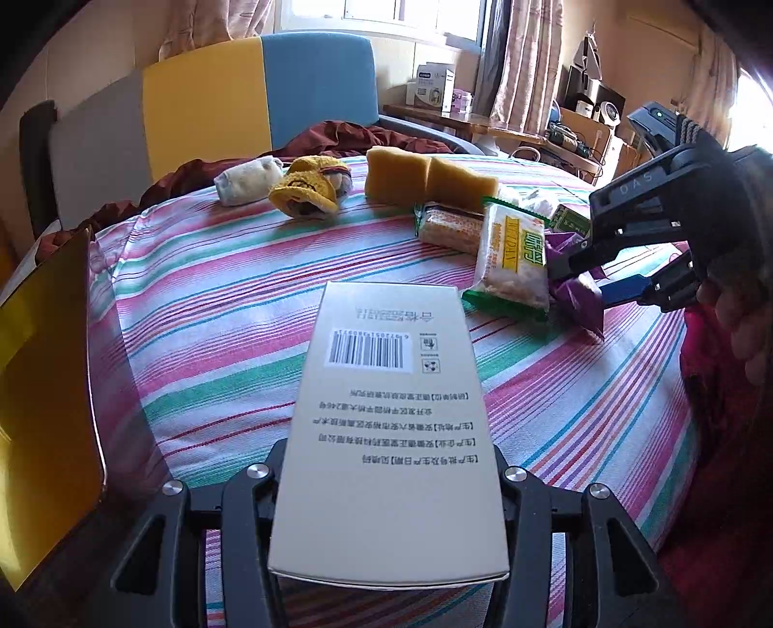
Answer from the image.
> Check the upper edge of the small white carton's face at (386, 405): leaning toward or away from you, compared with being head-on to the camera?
away
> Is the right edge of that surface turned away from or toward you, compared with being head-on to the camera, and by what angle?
5 degrees away
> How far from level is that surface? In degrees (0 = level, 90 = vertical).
6 degrees
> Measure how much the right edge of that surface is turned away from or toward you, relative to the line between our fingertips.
3 degrees away
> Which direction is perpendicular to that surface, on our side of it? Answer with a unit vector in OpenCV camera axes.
[0.07, -0.64, -0.77]
